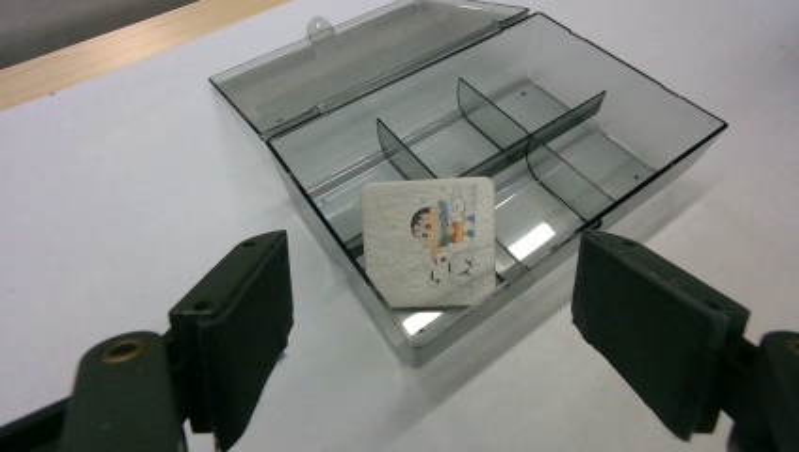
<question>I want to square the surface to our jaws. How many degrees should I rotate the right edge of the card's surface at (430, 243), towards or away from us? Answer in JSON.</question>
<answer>{"turn": "away", "degrees": 1}</answer>
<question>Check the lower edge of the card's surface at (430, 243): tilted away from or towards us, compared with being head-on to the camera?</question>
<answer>Away.</answer>
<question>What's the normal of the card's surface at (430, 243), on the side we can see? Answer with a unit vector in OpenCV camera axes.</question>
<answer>[-0.01, 0.19, -0.98]</answer>
